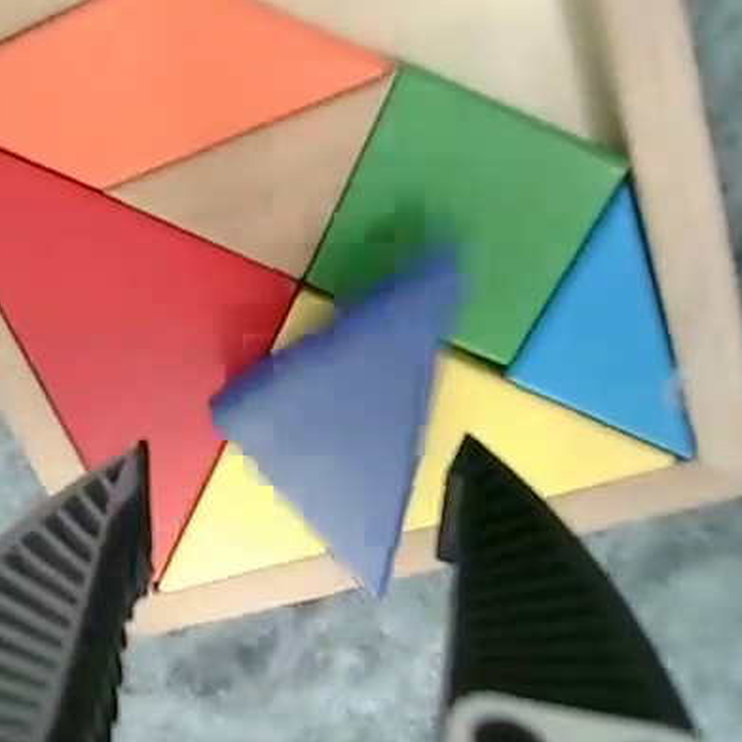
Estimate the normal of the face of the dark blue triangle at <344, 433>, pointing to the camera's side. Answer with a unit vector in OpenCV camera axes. x=-0.09, y=0.35, z=-0.93
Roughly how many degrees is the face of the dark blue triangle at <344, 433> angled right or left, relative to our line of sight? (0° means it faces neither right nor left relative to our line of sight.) 8 deg left
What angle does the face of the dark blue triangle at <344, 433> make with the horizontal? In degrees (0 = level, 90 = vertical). 7 deg
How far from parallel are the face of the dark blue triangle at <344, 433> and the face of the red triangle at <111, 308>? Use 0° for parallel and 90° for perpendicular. 8 deg
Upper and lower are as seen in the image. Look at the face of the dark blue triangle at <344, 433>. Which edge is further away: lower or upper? lower
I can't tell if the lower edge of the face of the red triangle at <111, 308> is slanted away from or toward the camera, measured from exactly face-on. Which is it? away
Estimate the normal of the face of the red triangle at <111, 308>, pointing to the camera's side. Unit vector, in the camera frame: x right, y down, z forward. x=0.00, y=0.44, z=-0.90
